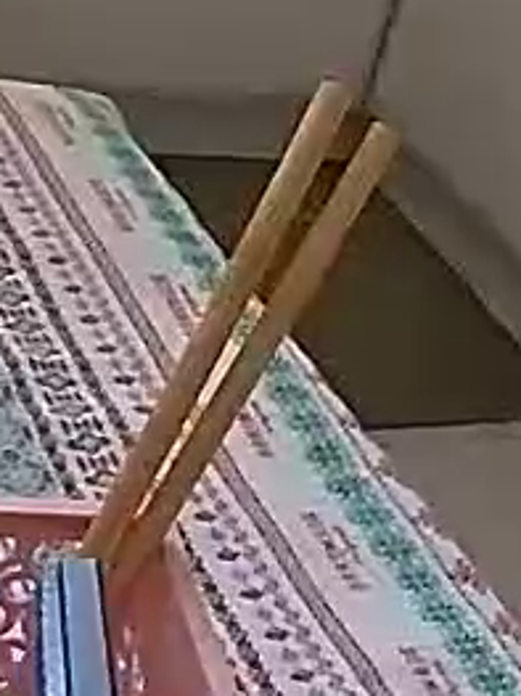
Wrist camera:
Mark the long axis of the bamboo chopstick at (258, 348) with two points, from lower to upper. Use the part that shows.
(121, 568) and (392, 125)
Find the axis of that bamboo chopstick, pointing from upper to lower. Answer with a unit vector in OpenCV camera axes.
x=-0.52, y=0.84, z=-0.14
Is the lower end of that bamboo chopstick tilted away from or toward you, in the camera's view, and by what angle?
Toward by 8°
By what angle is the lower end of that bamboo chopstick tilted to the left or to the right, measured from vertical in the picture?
Left by 31°
